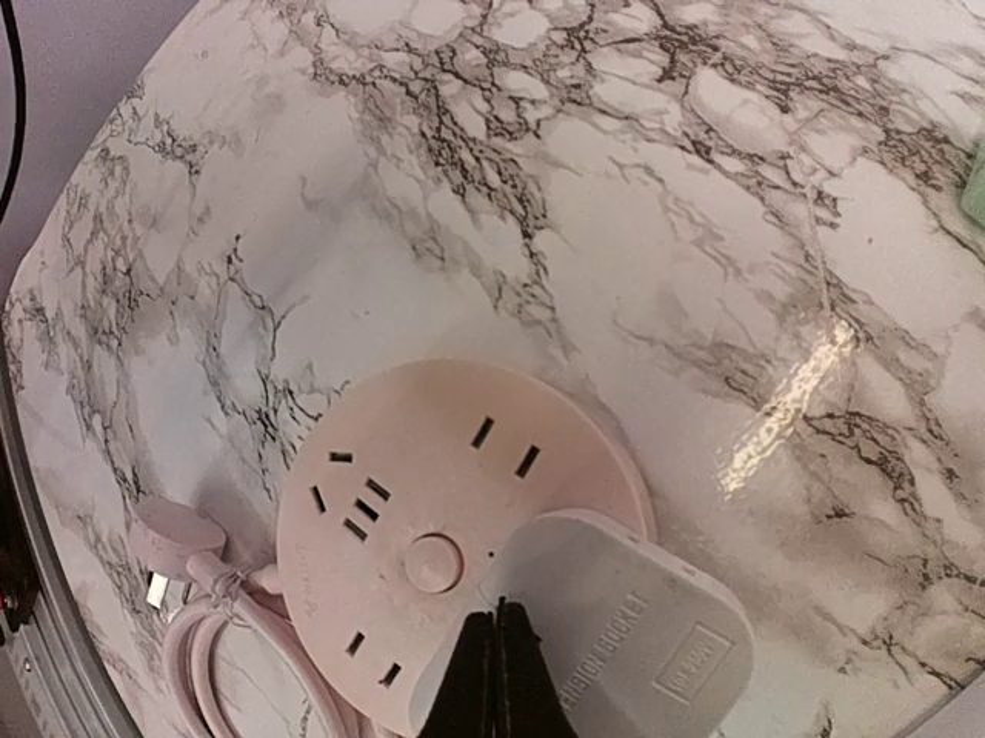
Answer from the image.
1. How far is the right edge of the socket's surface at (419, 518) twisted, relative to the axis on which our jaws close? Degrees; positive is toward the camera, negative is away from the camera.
21
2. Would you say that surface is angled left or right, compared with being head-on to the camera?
left
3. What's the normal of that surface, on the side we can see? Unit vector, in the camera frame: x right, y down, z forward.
(-0.34, -0.19, -0.92)
